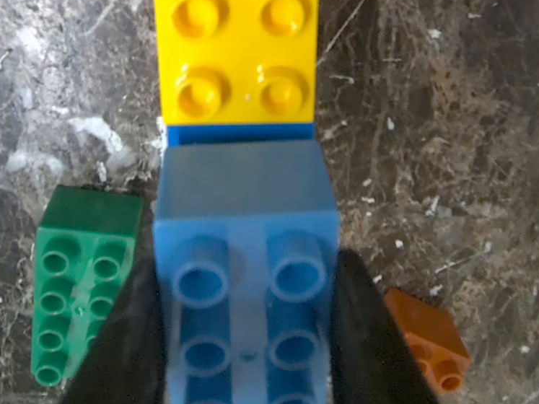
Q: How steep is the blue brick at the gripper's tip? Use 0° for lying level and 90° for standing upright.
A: 2°
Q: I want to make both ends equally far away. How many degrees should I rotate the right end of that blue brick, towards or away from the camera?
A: 0°
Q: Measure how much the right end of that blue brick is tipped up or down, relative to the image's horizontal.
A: 2° up
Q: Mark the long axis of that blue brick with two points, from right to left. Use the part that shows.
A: (315, 130) and (167, 136)
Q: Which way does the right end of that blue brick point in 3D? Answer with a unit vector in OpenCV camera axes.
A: [1.00, -0.04, 0.05]
